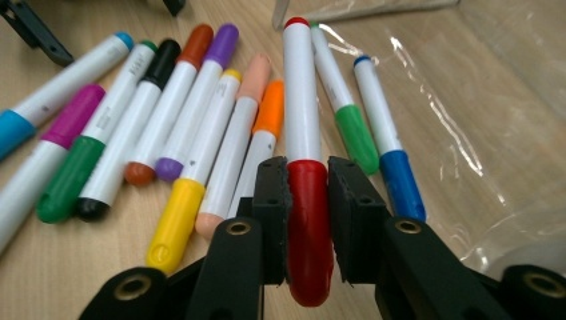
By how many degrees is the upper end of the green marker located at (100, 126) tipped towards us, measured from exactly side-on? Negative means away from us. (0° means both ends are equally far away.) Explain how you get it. Ends: upper (150, 41); lower (45, 222)
Axis, lower to upper (right, down, forward): (0.14, -0.85, 0.51)
Result: -28
